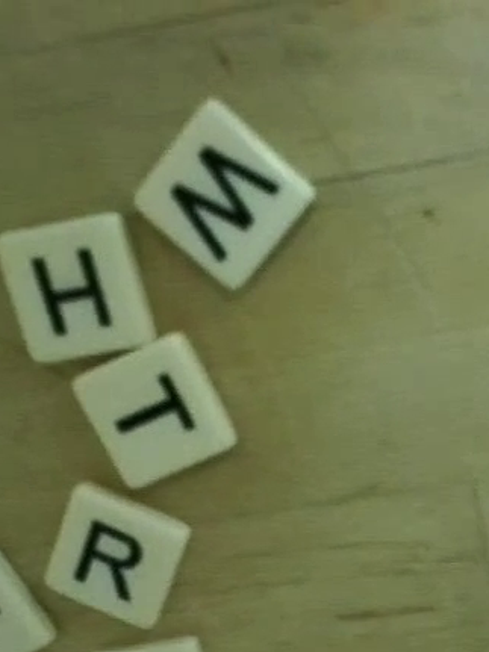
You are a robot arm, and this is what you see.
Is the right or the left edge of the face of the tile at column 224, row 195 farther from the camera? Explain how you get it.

Normal (right, down, forward): [-0.29, 0.17, -0.94]
Result: Left.

